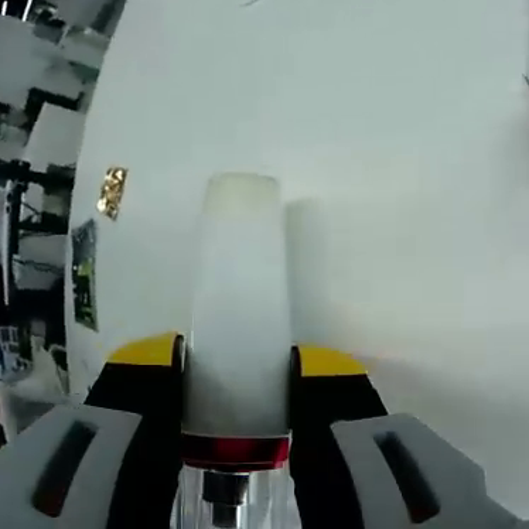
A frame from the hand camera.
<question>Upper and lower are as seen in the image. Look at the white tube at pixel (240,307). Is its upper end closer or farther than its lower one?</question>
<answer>Farther</answer>
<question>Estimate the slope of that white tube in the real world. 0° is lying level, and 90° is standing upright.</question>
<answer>16°</answer>
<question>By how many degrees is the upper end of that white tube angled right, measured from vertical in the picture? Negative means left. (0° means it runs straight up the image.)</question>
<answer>1</answer>
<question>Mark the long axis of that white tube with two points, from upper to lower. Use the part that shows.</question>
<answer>(241,175) and (238,437)</answer>
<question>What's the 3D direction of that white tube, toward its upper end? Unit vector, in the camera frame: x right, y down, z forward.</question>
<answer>[-0.03, -0.92, 0.39]</answer>
